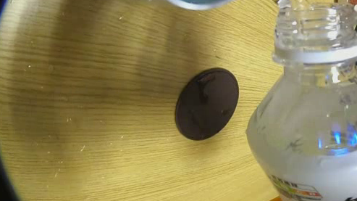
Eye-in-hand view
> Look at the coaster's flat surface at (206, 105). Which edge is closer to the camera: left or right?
left
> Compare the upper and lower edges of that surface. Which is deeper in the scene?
lower
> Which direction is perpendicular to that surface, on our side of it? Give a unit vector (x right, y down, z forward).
x=0.56, y=0.38, z=-0.73
